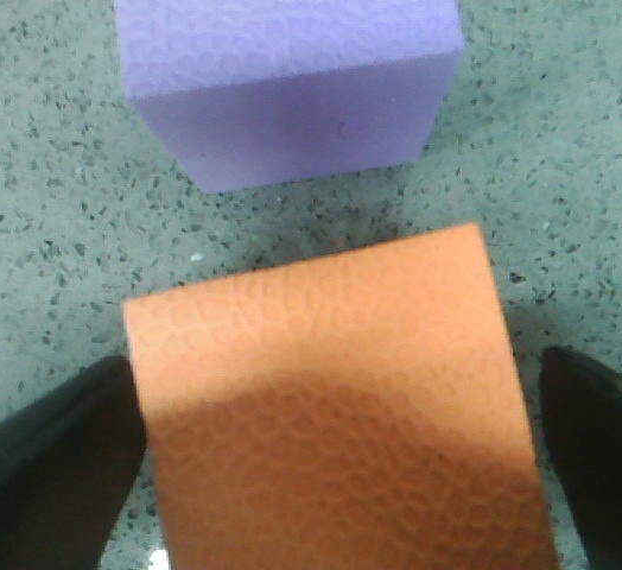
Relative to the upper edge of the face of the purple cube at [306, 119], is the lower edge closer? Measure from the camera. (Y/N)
N
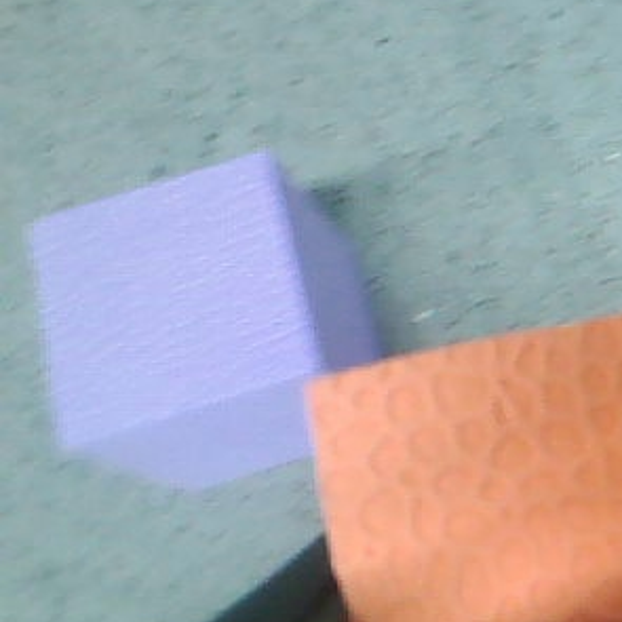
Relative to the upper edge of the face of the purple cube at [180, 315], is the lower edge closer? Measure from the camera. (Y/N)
Y
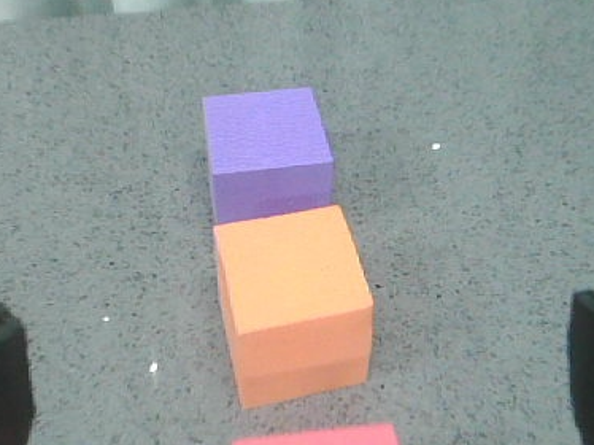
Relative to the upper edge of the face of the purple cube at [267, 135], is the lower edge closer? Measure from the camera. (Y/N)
Y
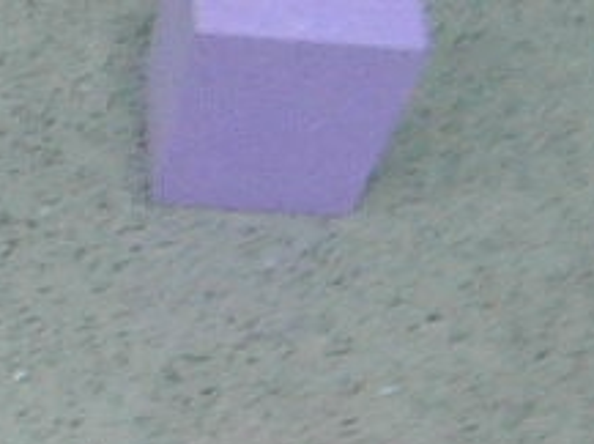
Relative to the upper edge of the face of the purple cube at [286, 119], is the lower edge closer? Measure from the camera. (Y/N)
N
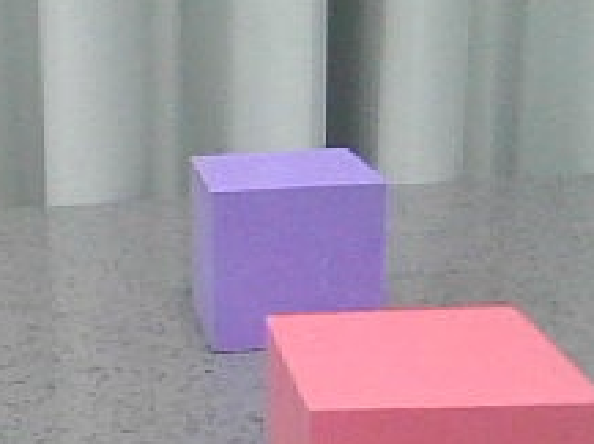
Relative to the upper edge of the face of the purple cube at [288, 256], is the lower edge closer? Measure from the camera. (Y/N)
N
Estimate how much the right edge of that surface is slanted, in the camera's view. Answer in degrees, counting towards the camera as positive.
-12
